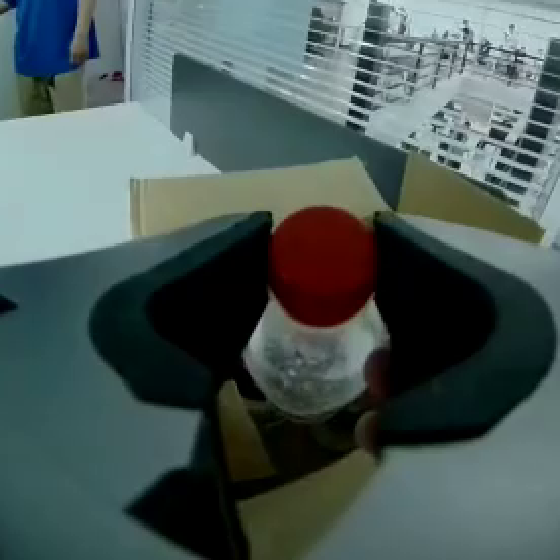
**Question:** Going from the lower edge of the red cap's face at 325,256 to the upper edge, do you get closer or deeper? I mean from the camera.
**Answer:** deeper

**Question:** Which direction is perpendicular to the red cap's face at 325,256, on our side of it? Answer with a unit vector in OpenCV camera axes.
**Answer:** [-0.01, -0.10, -0.99]

